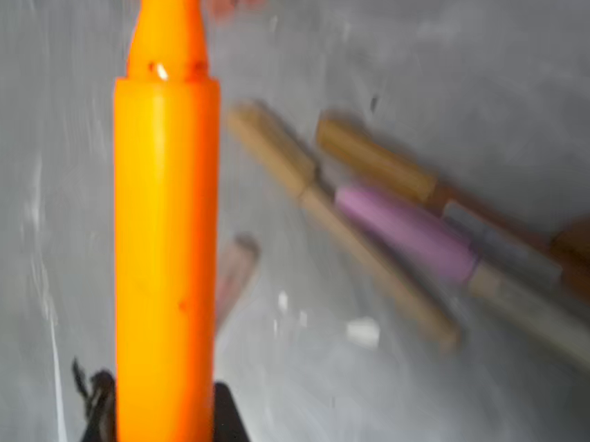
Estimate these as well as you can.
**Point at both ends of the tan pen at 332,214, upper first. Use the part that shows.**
233,105 and 453,349

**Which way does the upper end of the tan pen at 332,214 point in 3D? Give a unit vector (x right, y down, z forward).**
x=-0.65, y=-0.75, z=0.15

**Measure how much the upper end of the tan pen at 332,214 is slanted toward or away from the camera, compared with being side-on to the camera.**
Away by 7 degrees.

